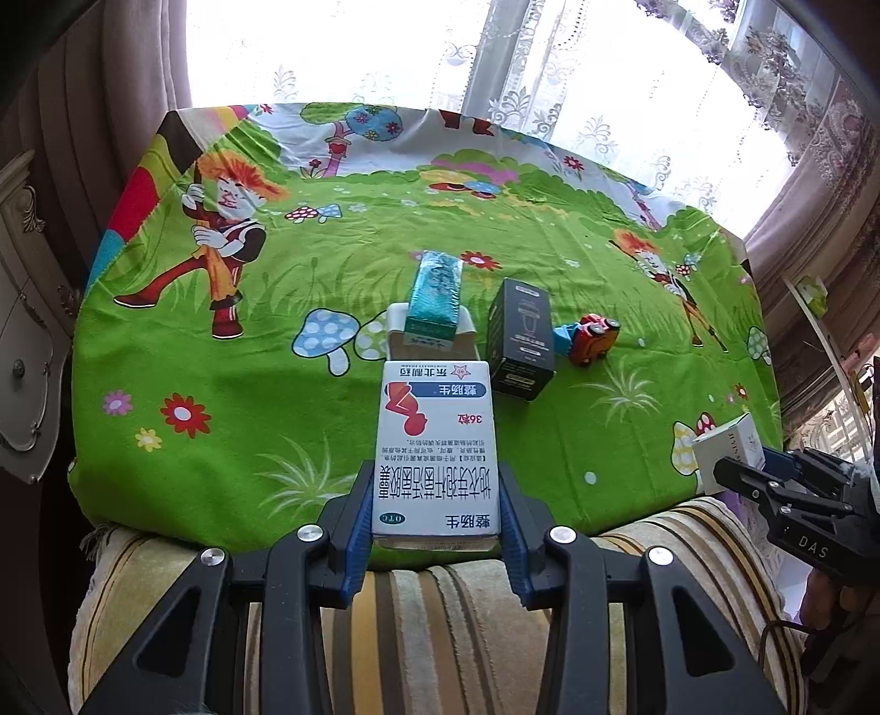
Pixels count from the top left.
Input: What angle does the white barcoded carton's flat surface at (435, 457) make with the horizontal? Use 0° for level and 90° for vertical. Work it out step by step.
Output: Normal (right, down, forward): [0.07, -0.58, -0.81]
Up: [0.21, -0.59, -0.78]
Result: 8°
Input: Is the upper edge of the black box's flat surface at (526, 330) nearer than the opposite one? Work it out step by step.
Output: Normal (right, down, forward): [0.22, -0.58, -0.79]
Result: no
